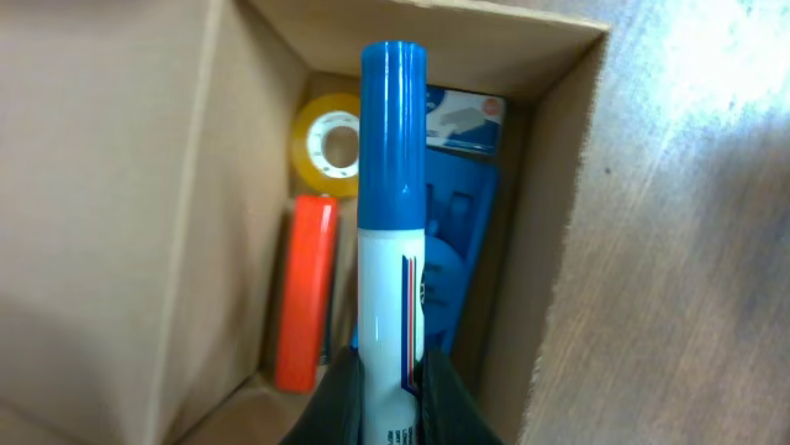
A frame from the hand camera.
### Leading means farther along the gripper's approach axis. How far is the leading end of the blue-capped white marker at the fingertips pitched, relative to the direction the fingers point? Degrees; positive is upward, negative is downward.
64

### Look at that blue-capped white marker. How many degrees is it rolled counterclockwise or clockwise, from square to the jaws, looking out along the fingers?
Counterclockwise by 1 deg.

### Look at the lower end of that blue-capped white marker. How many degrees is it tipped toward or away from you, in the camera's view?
Away from me by 3 deg.

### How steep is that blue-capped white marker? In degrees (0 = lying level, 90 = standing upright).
3 deg.

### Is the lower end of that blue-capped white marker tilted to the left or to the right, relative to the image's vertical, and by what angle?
0 deg.

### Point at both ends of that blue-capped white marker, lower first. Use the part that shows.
(390, 444) and (390, 41)

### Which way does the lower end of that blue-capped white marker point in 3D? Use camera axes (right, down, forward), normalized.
[0.00, 1.00, 0.00]

